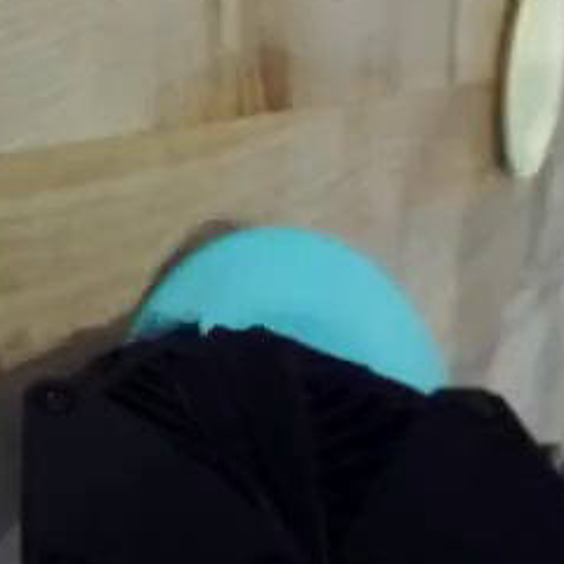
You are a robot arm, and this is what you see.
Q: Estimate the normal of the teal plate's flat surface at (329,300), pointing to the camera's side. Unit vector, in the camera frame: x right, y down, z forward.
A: x=0.68, y=-0.01, z=-0.73
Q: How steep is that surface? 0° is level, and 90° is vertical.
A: 25 degrees
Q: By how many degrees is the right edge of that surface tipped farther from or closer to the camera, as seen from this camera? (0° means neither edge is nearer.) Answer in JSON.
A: {"direction": "farther", "degrees": 46}
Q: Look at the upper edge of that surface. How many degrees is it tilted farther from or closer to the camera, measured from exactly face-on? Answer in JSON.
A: {"direction": "none", "degrees": 0}
